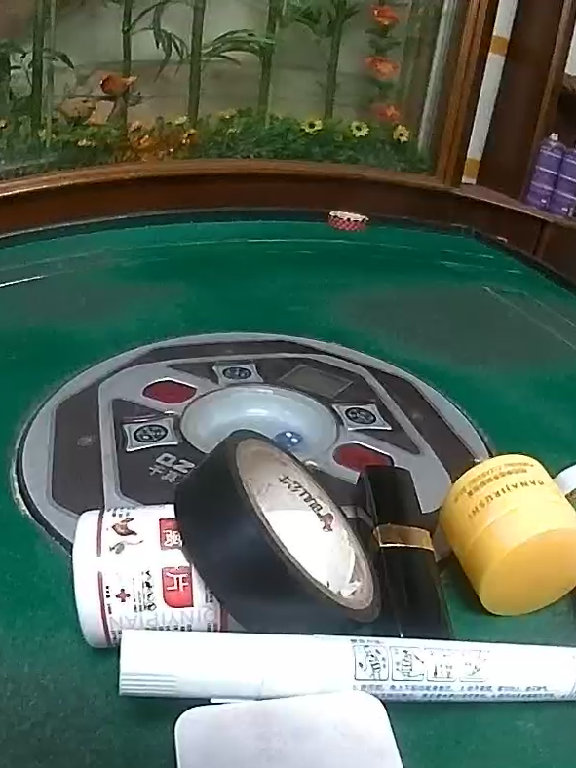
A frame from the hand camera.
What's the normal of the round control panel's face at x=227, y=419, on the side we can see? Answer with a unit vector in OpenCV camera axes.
(0.10, -0.88, -0.46)
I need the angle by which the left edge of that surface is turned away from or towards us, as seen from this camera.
Towards by 3°
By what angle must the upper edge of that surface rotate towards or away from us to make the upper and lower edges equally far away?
Turn it towards us by 59°
